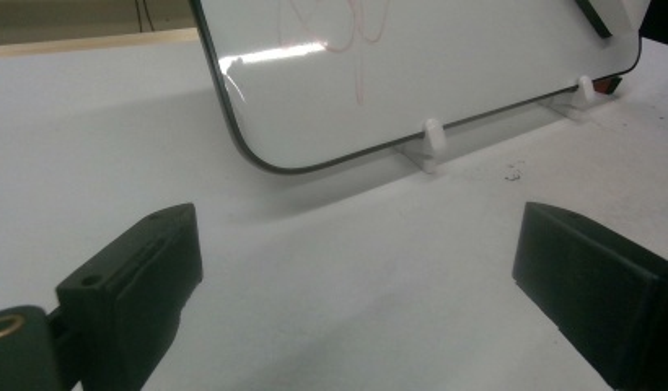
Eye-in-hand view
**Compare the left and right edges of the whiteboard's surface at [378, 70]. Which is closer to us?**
left

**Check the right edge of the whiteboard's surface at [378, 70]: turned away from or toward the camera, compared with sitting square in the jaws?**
away

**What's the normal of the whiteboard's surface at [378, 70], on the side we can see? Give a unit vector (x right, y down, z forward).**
(0.45, -0.02, -0.89)

